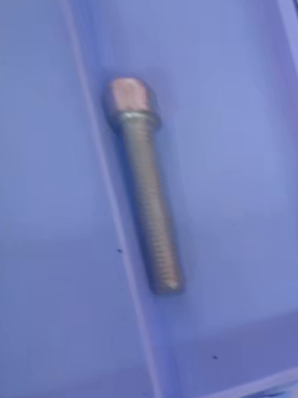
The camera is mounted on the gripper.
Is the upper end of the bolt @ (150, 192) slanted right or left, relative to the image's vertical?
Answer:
Left.
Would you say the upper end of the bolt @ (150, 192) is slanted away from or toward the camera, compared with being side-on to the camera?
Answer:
Away.
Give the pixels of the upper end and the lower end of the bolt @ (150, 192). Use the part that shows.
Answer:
(126, 77) and (170, 293)
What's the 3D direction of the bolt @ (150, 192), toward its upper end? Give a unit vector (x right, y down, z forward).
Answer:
(-0.13, -0.93, 0.35)
